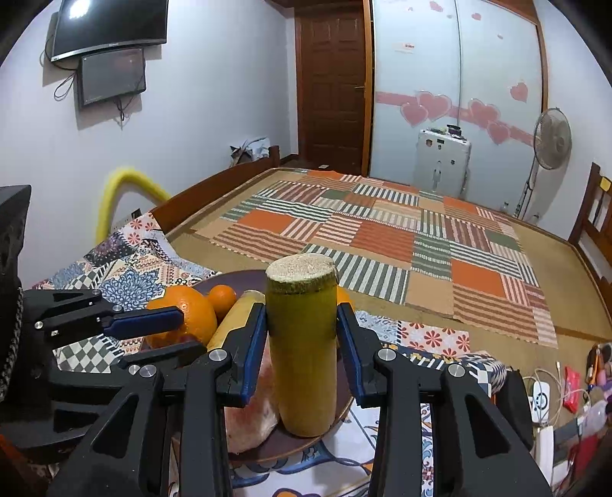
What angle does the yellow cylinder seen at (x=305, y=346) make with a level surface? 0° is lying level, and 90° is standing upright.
62°.
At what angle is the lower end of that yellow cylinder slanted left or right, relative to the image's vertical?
Right by 2°.
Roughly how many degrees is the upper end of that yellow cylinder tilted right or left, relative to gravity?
Left by 2°.
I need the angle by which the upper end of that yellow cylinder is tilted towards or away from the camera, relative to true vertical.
Away by 28°.
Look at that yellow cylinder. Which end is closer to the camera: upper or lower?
Upper.
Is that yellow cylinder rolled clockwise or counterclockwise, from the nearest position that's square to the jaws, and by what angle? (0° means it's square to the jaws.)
Counterclockwise by 3°.
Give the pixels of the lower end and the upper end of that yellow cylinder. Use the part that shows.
(x=308, y=437) and (x=300, y=254)
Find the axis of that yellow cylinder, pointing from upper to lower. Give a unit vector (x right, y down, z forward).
(0.04, 0.99, 0.14)
